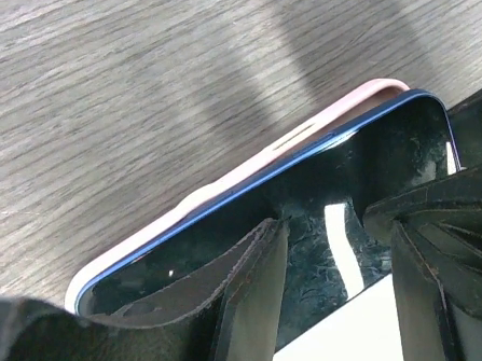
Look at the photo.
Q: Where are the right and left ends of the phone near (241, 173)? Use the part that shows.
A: (401, 74) and (53, 291)
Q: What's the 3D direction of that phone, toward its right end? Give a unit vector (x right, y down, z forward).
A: [0.83, -0.54, 0.16]
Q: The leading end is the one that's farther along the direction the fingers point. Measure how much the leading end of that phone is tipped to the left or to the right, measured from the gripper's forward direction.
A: 50 degrees right
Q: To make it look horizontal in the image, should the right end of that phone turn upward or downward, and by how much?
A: Turn it 32 degrees down
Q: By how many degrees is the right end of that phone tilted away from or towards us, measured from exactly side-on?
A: 12 degrees away
